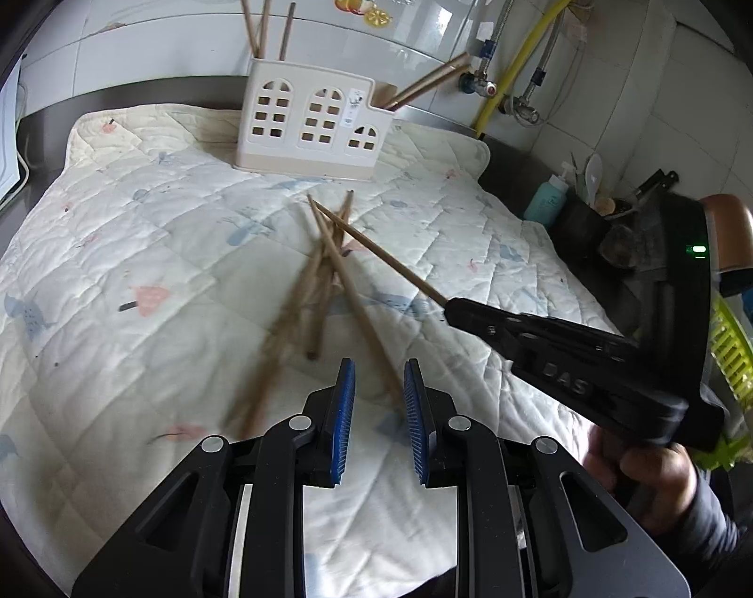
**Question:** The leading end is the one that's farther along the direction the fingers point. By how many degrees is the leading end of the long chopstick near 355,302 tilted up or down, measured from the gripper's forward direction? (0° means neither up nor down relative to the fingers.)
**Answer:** 35 degrees up

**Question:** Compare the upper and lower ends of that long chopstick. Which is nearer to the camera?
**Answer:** lower

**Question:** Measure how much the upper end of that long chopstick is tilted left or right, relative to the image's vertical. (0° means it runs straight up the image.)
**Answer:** 24 degrees left

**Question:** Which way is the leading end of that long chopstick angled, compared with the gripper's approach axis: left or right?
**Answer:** left

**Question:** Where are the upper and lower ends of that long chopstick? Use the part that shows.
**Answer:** 308,195 and 405,408

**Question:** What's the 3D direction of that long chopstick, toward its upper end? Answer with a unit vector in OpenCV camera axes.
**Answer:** x=-0.37, y=-0.73, z=0.58

